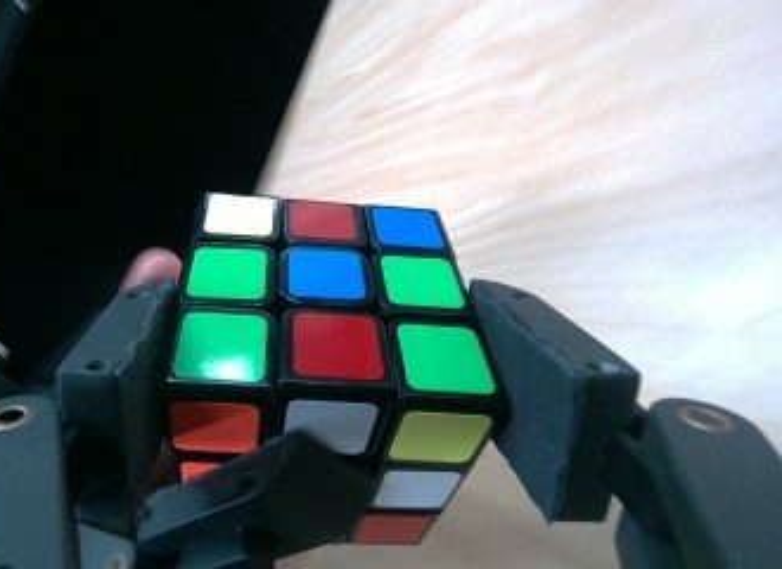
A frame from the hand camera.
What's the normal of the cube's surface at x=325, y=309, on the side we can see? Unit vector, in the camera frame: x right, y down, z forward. x=0.21, y=-0.73, z=-0.65
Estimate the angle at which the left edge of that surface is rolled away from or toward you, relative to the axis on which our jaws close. 3° toward
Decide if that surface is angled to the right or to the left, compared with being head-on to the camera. right
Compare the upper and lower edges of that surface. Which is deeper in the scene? upper
